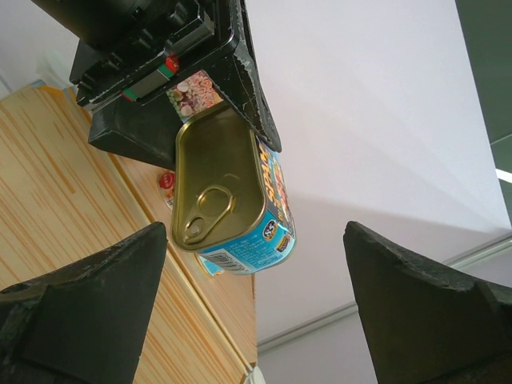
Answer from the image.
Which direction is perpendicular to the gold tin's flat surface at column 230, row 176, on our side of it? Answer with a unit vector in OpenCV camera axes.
(-0.42, -0.48, -0.77)
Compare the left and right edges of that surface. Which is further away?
Left
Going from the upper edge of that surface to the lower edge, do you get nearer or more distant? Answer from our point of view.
Nearer
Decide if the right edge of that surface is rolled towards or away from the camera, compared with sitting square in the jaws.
Towards
